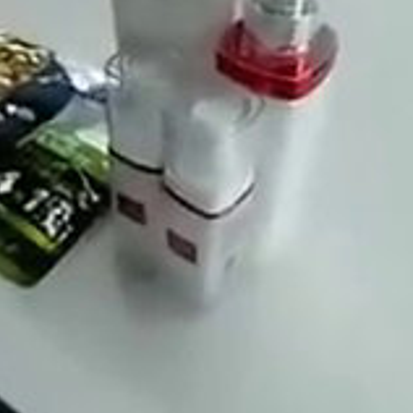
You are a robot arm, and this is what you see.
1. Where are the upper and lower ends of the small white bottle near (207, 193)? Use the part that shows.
(217, 81) and (194, 304)
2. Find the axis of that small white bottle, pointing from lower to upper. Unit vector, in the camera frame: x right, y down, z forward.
x=0.07, y=-0.71, z=-0.70
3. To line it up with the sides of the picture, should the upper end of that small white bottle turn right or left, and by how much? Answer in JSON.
{"turn": "left", "degrees": 6}
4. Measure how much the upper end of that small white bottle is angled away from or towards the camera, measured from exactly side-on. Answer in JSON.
{"direction": "towards", "degrees": 46}
